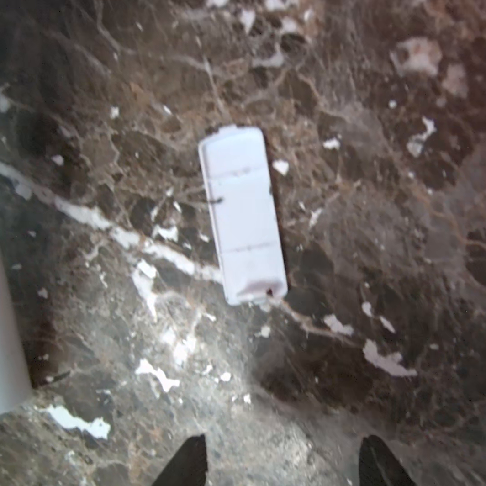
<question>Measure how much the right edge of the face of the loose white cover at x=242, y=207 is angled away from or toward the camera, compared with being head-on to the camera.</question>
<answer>15 degrees toward the camera</answer>
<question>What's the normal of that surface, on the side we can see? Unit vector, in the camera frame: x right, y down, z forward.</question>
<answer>x=-0.26, y=0.01, z=-0.97</answer>
